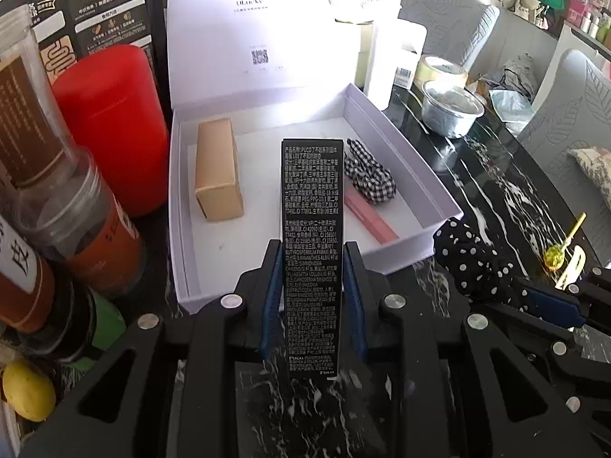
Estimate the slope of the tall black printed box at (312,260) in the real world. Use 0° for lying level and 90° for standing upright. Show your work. Ends: upper (309,138); lower (314,381)
Axis, lower to upper (right, down, forward): (-0.02, -1.00, -0.09)
Up: (0.05, -0.53, -0.84)
Result: 38°
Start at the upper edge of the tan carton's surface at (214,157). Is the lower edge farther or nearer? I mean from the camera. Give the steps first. Normal (right, down, forward): (0.04, -0.53, -0.84)
Result: Nearer
